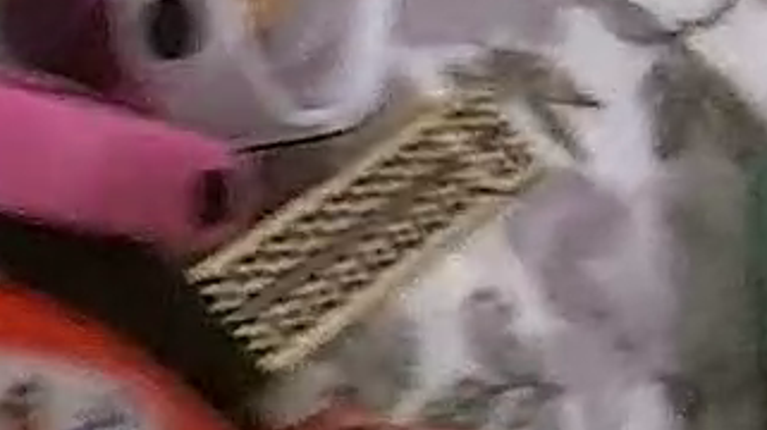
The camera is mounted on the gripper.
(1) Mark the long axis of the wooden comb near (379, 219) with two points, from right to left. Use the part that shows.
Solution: (532, 100) and (223, 338)
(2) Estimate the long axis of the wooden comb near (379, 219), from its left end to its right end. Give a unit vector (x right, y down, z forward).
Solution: [0.57, -0.43, 0.70]
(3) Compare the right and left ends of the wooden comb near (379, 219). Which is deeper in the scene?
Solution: right
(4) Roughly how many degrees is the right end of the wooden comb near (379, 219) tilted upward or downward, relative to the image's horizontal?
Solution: up by 38°
